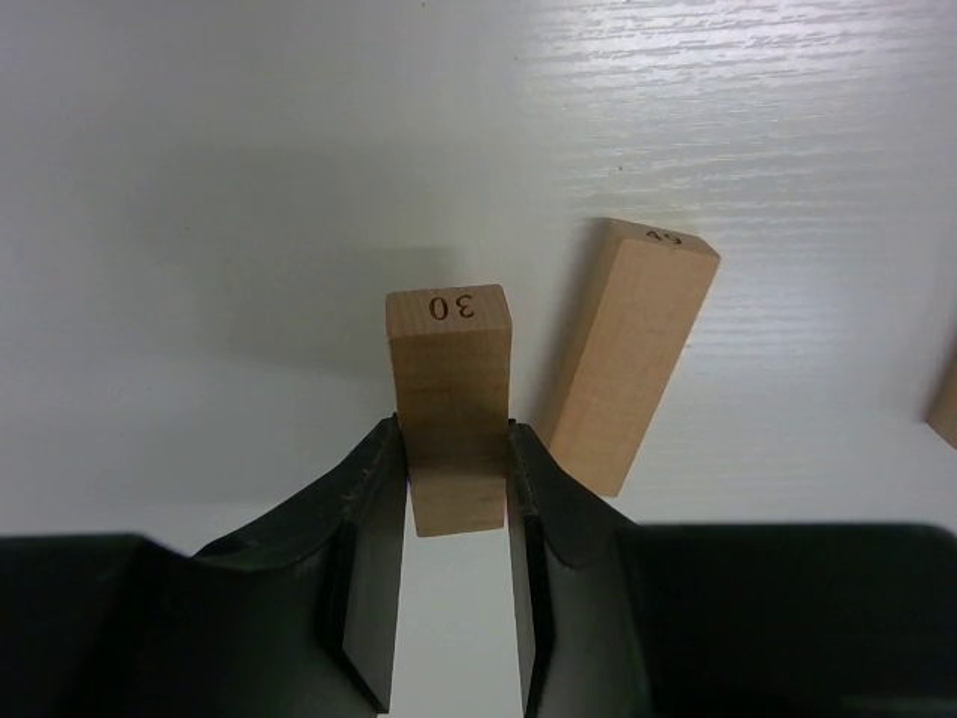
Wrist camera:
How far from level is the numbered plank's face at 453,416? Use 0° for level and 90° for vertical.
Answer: 11 degrees
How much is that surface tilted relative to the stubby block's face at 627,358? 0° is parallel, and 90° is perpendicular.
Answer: 12 degrees
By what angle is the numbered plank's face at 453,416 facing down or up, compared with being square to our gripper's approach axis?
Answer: up by 9 degrees
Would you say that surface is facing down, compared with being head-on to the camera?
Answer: yep
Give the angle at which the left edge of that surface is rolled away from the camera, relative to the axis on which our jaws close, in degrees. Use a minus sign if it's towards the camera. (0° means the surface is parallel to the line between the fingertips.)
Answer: -3
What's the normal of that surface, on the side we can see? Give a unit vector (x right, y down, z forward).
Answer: x=0.05, y=0.66, z=-0.75
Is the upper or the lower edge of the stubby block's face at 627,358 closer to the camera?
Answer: upper
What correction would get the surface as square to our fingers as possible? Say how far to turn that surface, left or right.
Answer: turn it right by 2 degrees
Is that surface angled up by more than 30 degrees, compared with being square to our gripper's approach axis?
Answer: nope
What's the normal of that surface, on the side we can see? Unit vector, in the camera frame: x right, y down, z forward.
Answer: x=-0.03, y=0.50, z=-0.86
